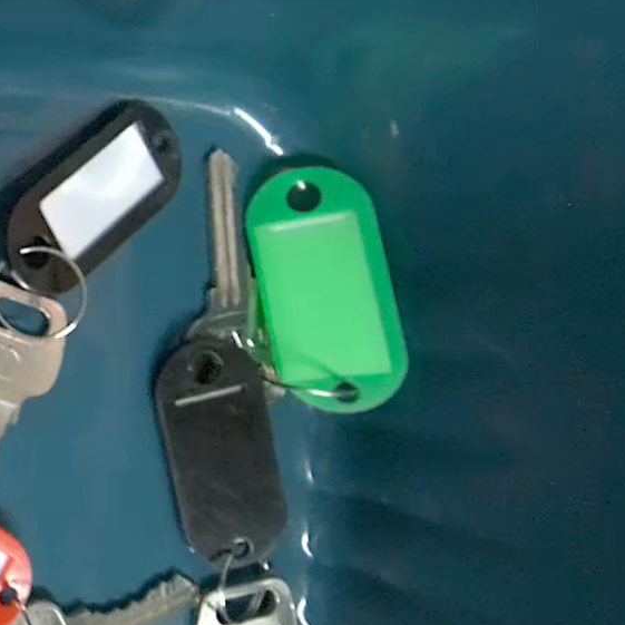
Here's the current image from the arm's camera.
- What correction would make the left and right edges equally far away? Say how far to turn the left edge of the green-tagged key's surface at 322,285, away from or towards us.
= turn it away from us by 21 degrees
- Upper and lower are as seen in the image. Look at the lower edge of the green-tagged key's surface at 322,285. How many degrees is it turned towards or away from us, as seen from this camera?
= 0 degrees
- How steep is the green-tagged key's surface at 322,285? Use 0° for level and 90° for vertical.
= 30 degrees
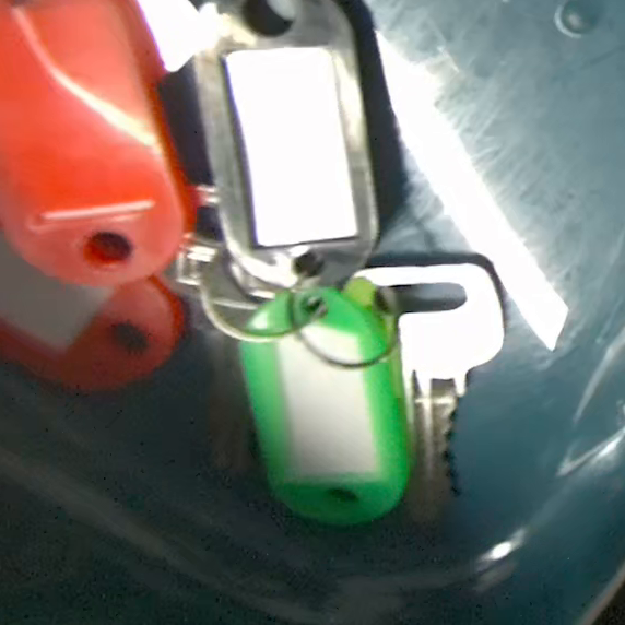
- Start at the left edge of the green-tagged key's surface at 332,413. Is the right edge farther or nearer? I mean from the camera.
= nearer
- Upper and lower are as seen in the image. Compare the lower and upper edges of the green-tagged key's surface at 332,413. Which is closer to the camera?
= upper
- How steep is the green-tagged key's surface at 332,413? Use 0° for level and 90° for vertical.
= 2 degrees
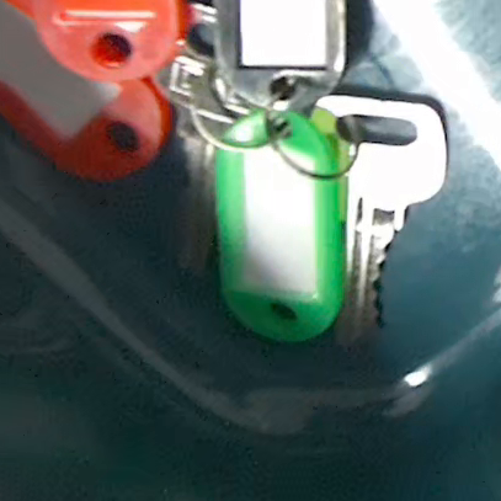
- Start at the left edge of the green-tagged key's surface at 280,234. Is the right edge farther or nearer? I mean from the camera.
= nearer
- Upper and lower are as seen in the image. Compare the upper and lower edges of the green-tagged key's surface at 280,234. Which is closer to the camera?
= upper
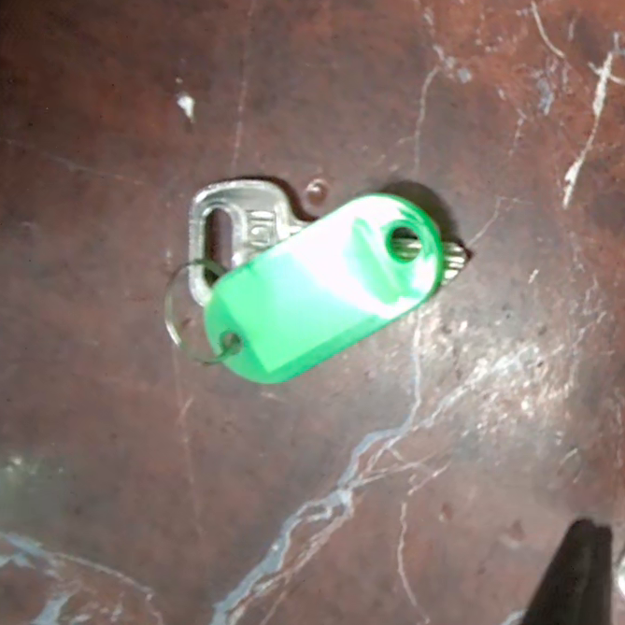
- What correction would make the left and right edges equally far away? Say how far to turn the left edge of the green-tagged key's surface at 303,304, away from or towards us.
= turn it towards us by 35 degrees
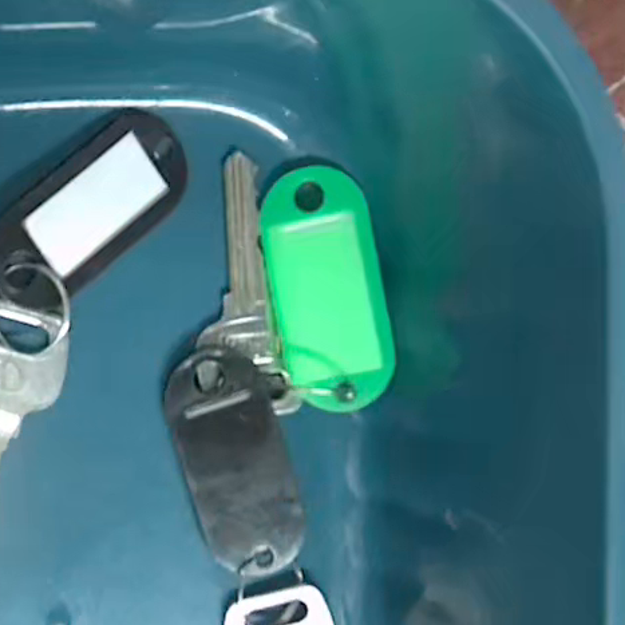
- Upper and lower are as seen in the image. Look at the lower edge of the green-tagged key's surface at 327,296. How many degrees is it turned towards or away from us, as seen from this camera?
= towards by 3 degrees
